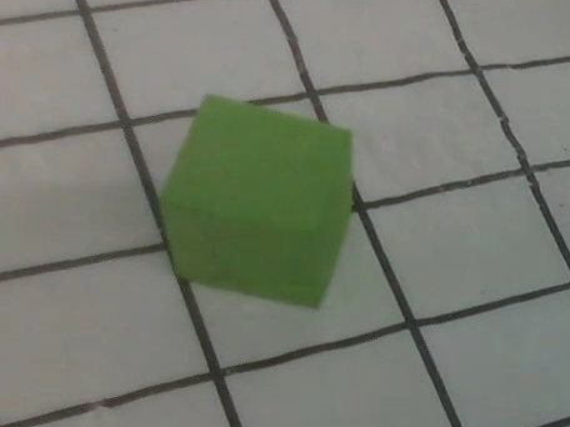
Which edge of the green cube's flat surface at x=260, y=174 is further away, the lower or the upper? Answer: the upper edge
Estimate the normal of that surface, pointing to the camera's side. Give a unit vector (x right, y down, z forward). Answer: (-0.03, -0.57, -0.82)
